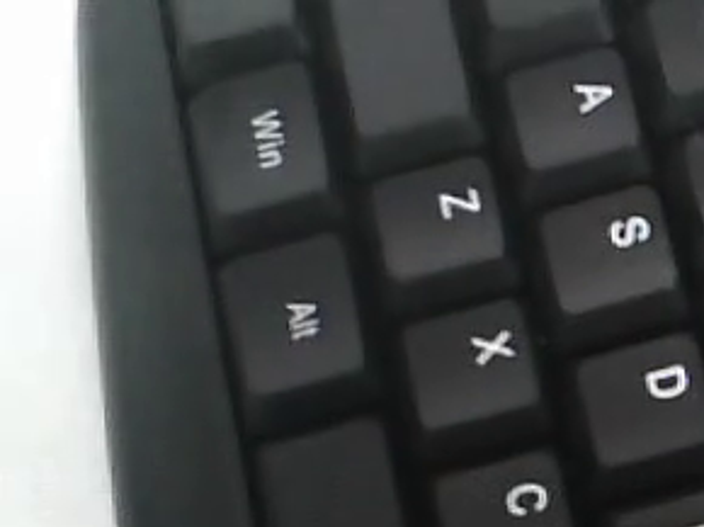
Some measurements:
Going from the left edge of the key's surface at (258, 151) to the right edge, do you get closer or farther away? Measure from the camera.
Closer.

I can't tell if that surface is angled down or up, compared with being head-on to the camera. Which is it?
Up.

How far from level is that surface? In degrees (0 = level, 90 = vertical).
4°.

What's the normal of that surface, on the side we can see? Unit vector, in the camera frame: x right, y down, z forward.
x=-0.44, y=-0.37, z=-0.82

